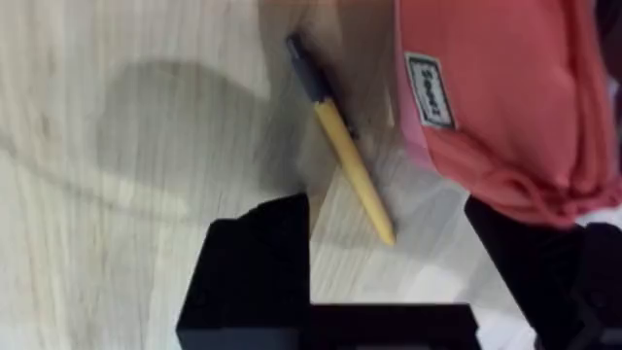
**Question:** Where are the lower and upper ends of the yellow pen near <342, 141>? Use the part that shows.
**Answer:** <392, 244> and <290, 35>

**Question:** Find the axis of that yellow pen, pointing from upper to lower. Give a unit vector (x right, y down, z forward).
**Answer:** x=0.43, y=0.74, z=0.52

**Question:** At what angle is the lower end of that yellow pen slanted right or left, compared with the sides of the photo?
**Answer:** 26 degrees right

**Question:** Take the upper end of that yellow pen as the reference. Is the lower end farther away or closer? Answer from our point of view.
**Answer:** farther away

